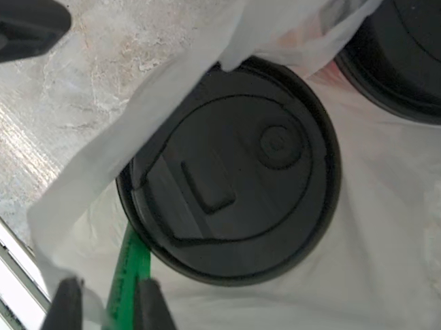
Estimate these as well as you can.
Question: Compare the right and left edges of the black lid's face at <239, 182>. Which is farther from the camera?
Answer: the right edge

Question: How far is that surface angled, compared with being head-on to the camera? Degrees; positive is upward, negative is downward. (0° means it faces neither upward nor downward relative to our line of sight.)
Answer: -12

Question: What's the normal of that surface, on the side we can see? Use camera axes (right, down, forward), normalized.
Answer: (0.13, 0.18, -0.98)

